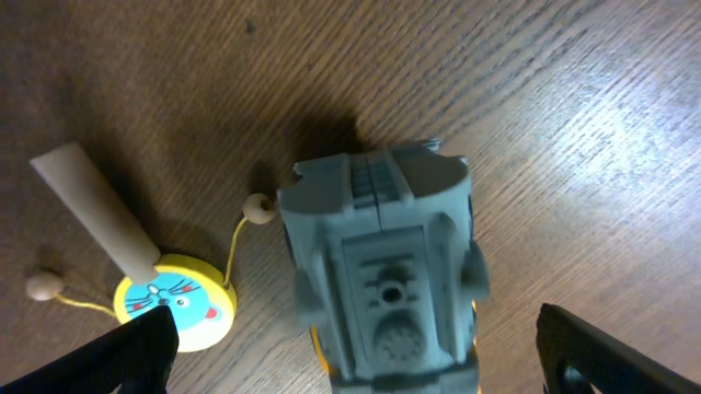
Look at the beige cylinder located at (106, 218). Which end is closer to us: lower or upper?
upper
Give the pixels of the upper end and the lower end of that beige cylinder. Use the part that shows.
(50, 151) and (155, 277)
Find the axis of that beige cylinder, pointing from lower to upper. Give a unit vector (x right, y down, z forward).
x=-0.37, y=-0.82, z=-0.45
